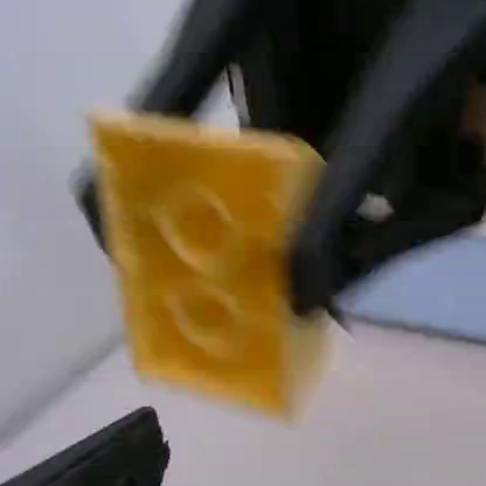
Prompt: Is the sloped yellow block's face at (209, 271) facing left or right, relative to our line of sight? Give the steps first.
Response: Normal (right, down, forward): (-0.49, 0.34, -0.80)
Result: Left.

